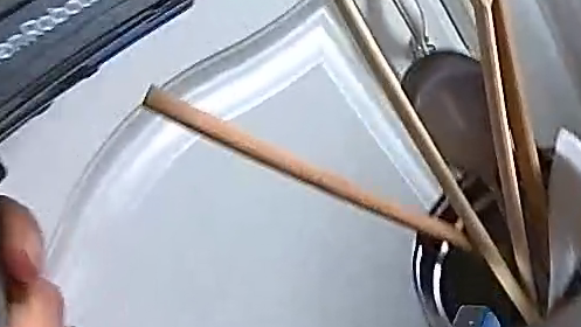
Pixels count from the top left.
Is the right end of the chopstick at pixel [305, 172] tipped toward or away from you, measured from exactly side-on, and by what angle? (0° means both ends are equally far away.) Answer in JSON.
{"direction": "away", "degrees": 13}
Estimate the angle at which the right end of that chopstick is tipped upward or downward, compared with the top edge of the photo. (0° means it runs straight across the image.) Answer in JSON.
{"direction": "down", "degrees": 25}
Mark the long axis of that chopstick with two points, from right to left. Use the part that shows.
[470, 244] and [145, 95]
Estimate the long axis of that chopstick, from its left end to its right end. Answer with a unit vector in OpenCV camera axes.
(0.90, 0.40, 0.18)
